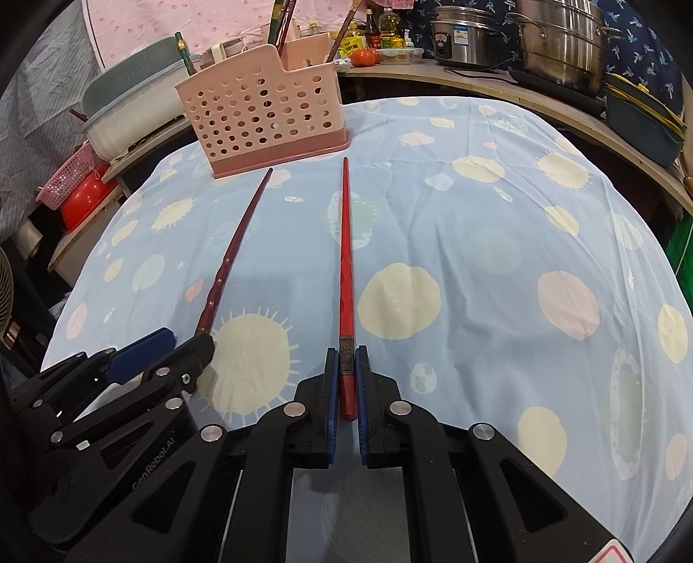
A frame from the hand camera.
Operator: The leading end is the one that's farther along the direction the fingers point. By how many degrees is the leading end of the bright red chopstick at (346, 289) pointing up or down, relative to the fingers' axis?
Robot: up by 36 deg
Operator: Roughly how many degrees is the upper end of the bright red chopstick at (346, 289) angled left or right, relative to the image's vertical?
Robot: left by 1 deg
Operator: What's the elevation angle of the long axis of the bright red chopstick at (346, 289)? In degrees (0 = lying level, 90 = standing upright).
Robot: 2 deg
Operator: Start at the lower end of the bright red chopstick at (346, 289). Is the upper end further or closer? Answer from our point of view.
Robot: further
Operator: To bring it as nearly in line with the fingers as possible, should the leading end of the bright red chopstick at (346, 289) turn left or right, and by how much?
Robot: turn it right by 1 deg
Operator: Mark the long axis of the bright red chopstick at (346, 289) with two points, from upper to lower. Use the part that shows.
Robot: (345, 157) and (348, 421)
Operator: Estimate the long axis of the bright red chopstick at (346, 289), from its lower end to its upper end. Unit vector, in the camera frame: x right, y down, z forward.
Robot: (-0.01, -0.75, 0.66)
